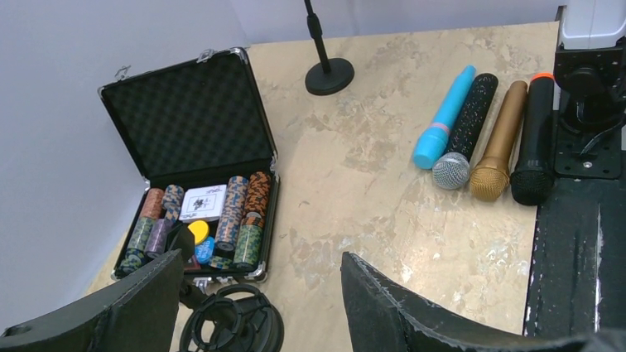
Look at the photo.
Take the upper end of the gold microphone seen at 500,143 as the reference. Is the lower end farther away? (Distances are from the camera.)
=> No.
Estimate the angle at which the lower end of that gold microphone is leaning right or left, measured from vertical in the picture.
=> 17 degrees left.
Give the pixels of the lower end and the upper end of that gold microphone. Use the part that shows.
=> 482,200 and 520,80
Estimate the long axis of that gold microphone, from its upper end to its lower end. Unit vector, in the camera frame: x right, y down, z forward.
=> [-0.45, 0.72, -0.53]
